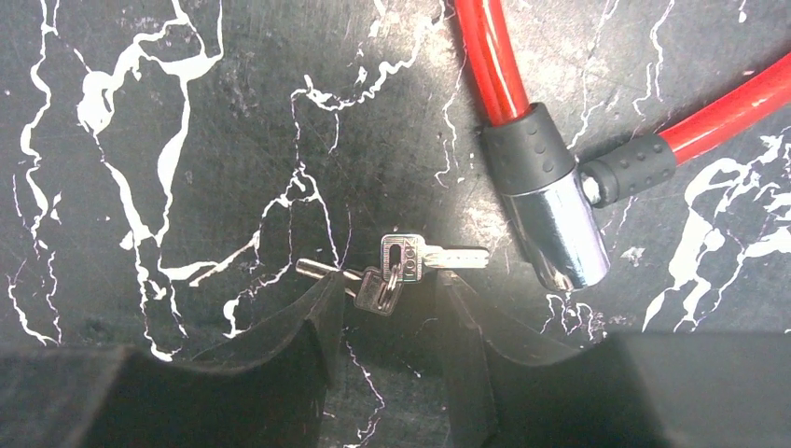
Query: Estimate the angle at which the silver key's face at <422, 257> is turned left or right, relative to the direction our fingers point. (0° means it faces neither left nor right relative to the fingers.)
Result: 1° right
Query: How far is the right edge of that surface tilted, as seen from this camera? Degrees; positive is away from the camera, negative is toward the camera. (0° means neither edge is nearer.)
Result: 5
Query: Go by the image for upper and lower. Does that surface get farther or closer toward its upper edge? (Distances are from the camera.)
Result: Closer
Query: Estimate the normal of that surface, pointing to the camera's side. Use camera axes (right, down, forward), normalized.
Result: [0.02, 0.30, -0.95]
